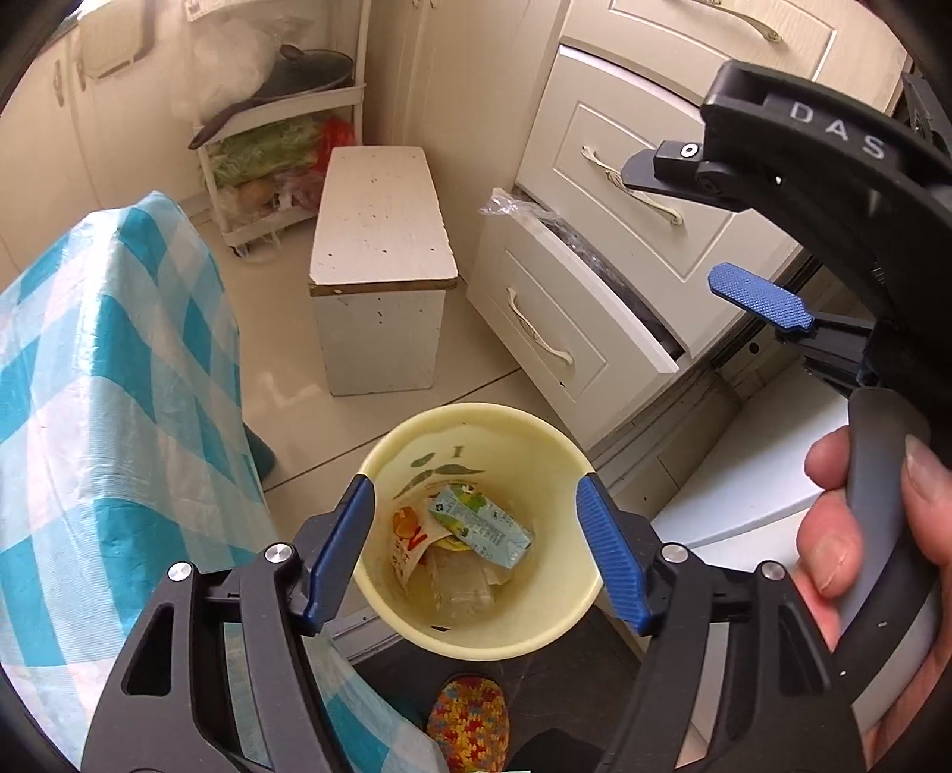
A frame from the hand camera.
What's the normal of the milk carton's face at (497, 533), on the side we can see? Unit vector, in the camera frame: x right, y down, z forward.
[-0.36, -0.28, -0.89]
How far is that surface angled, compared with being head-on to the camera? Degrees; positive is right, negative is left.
-18
